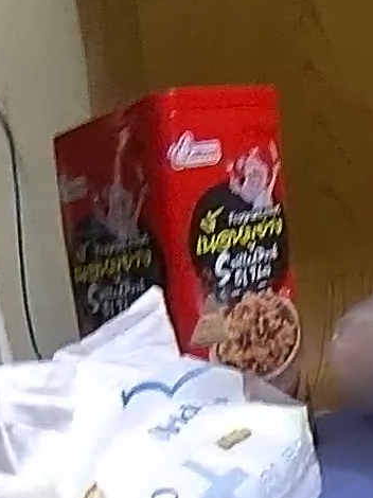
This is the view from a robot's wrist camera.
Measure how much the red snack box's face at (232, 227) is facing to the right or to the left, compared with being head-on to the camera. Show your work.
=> Normal (right, down, forward): (0.65, -0.10, -0.75)
Result: 44 deg right
